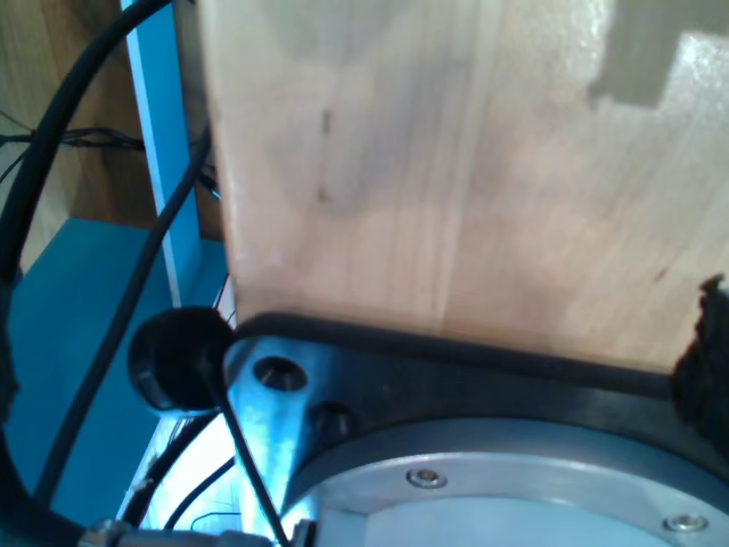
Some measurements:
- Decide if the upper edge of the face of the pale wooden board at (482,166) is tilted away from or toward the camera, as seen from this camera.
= toward the camera
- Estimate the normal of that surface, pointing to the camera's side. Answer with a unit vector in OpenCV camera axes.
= (-0.16, 0.67, -0.73)
